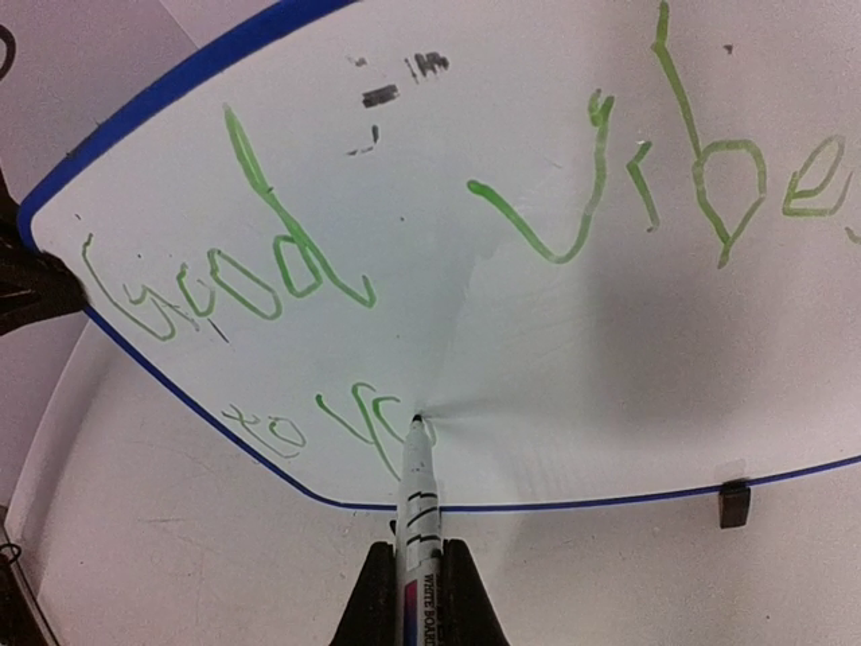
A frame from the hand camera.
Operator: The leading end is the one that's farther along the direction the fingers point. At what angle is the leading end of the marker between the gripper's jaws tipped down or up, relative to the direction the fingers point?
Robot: 9° down
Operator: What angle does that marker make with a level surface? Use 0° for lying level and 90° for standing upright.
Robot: 37°
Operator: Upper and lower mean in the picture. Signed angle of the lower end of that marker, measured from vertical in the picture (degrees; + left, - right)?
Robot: -1
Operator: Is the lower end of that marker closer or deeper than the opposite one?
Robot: closer
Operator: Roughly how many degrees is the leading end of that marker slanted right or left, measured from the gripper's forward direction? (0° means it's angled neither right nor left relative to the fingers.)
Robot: 1° left
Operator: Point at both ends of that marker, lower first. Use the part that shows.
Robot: (420,645) and (416,415)
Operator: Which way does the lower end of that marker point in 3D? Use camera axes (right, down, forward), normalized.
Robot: (0.03, 0.30, -0.95)
